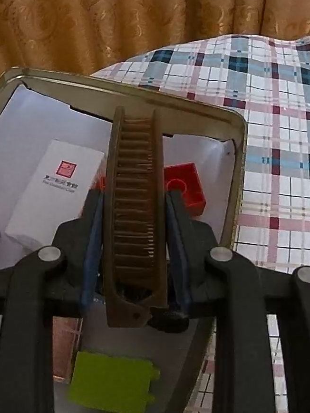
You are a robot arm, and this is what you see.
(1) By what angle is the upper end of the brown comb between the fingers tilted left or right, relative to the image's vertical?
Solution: 0 degrees
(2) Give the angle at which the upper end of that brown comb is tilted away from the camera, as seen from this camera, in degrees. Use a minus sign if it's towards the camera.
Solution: 17
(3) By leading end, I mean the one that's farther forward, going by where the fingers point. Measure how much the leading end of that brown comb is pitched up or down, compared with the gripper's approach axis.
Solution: up by 42 degrees
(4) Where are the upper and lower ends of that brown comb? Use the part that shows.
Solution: (136, 106) and (135, 327)
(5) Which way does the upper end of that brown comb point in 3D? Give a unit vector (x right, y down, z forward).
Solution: (-0.02, -0.96, 0.29)
